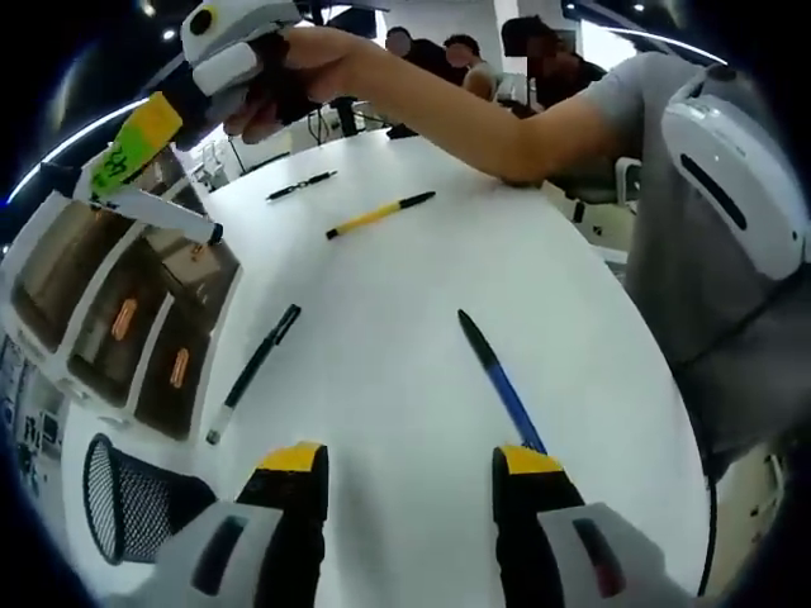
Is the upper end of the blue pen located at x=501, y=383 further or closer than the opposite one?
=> further
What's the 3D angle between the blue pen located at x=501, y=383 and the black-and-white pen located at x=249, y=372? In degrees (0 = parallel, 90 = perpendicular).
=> 46 degrees
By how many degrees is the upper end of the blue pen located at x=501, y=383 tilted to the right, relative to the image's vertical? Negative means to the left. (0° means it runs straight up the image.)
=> -29
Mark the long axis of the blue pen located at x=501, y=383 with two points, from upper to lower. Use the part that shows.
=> x=459, y=310 and x=539, y=456
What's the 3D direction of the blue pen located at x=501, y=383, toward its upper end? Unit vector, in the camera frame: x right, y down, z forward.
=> x=-0.32, y=-0.70, z=0.64
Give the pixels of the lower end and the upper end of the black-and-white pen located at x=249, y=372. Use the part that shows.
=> x=208, y=442 and x=297, y=305
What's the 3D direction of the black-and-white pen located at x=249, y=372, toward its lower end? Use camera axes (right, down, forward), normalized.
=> x=-0.44, y=0.74, z=-0.51
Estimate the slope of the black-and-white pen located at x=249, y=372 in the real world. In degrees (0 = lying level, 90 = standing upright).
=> 1 degree
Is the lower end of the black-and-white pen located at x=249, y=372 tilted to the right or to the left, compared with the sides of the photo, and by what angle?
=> left by 33 degrees
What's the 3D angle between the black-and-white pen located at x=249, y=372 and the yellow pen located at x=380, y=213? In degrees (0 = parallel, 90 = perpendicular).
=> 38 degrees
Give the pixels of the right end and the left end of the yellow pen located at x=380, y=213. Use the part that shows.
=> x=435, y=193 and x=326, y=237
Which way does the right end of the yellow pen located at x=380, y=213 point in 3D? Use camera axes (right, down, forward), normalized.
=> x=0.89, y=-0.43, z=0.15
